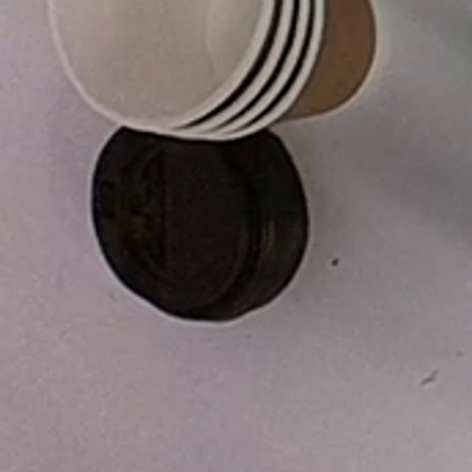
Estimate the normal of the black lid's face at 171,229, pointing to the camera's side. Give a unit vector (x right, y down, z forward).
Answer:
[-0.48, 0.14, -0.87]
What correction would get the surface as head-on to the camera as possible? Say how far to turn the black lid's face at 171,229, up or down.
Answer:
turn it up by 9°
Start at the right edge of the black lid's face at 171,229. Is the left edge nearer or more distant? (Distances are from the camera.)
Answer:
more distant
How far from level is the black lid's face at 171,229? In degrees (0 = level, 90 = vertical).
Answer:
3°
